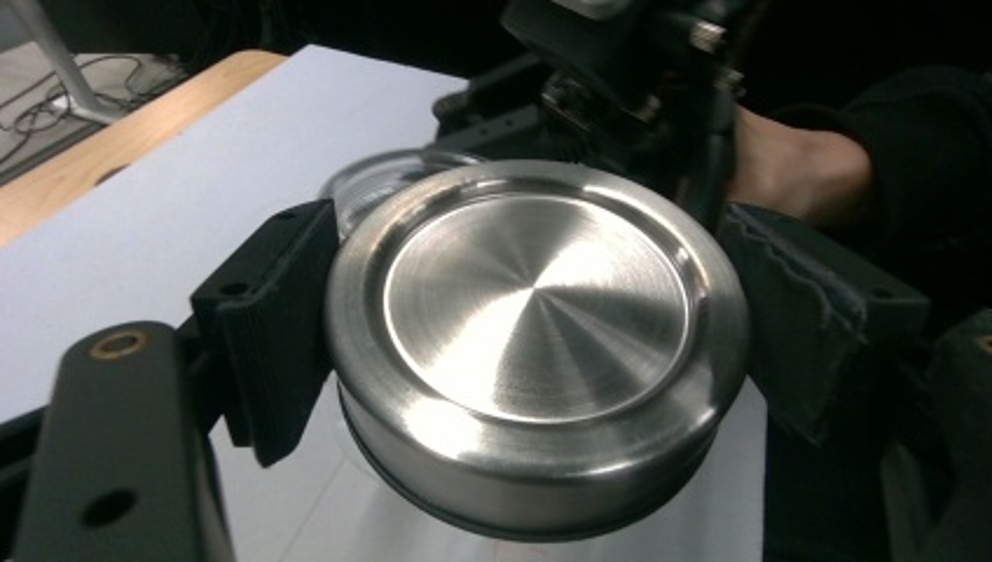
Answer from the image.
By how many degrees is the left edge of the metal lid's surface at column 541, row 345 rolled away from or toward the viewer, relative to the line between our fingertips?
1 degree away from the viewer
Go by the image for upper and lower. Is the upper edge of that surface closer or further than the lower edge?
further
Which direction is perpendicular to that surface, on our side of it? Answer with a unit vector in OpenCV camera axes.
(-0.01, -0.66, -0.75)
